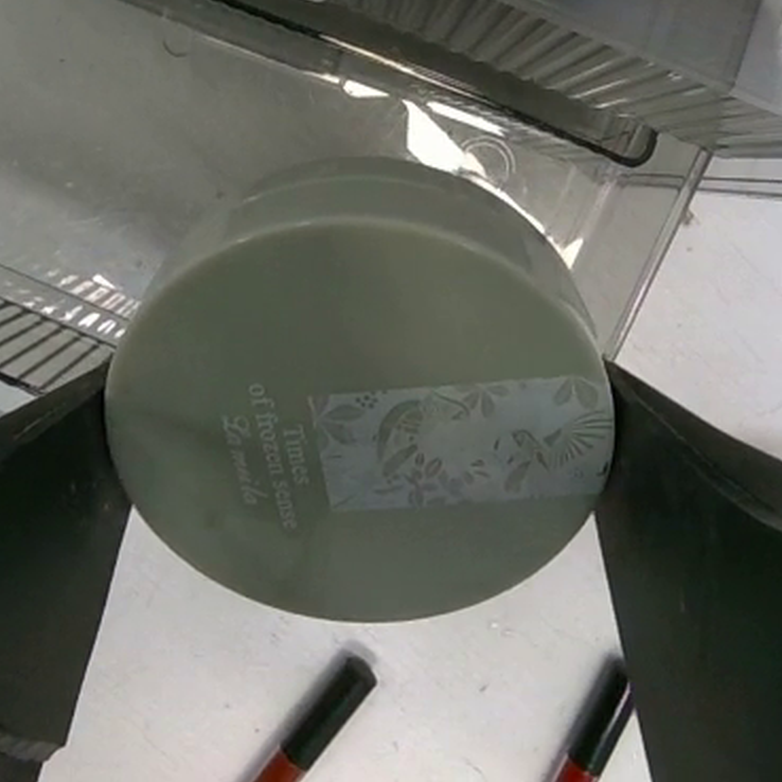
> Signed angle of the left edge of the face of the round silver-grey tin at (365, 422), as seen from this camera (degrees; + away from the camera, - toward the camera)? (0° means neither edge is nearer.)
3
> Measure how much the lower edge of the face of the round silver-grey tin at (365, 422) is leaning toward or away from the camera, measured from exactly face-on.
34 deg away from the camera
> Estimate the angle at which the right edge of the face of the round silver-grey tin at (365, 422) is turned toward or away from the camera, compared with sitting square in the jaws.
1 deg toward the camera
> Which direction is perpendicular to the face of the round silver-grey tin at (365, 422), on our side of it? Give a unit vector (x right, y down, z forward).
(-0.02, 0.53, -0.85)
